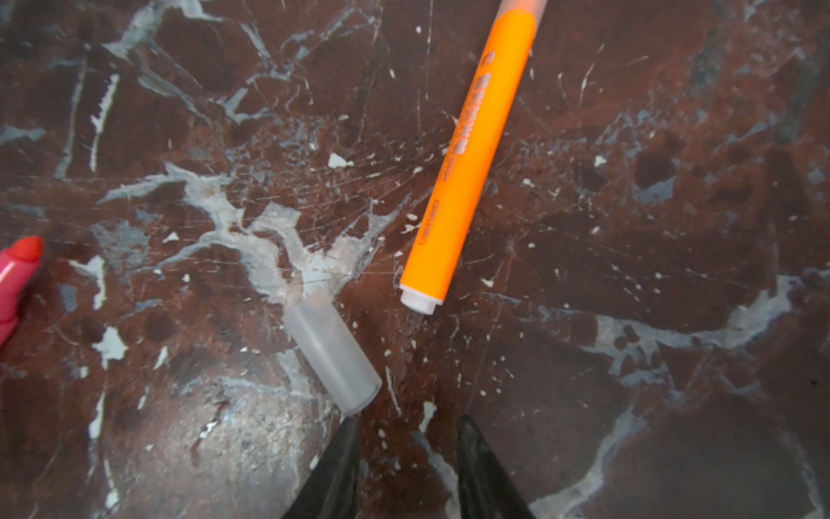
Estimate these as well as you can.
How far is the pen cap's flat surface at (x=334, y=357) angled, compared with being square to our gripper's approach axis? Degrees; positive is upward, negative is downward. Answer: 30
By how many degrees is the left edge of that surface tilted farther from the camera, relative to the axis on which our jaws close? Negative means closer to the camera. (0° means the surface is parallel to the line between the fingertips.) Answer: -4
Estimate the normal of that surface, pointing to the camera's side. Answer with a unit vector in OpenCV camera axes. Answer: x=0.11, y=-0.06, z=-0.99
